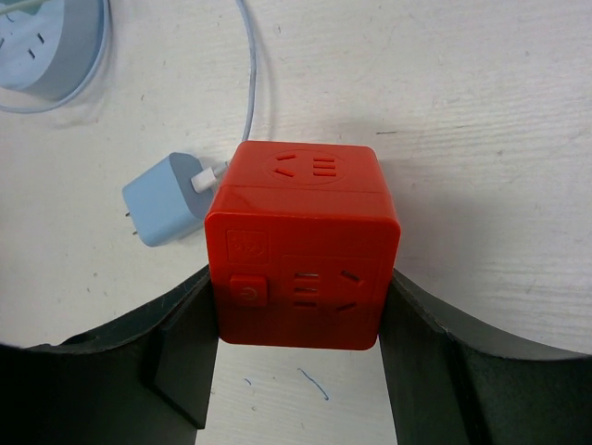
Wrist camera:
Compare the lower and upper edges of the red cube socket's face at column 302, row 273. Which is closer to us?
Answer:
upper
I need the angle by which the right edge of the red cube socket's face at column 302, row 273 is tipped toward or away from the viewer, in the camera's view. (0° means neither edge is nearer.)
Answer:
2° toward
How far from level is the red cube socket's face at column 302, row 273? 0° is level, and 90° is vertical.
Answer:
31°
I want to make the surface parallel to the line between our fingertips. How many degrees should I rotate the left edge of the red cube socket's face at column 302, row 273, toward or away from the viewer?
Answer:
turn it 2° toward the viewer
